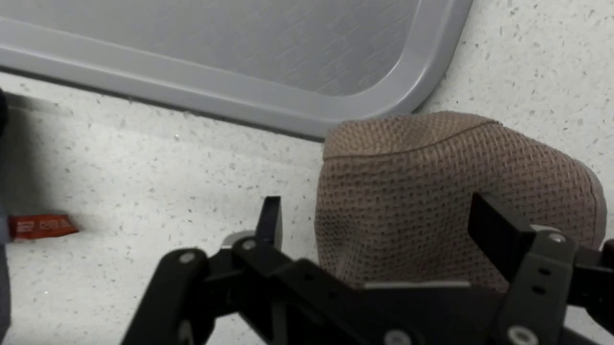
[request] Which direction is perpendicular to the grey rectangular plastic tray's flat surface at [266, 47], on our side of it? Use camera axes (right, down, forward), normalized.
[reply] [0.03, 0.35, -0.94]
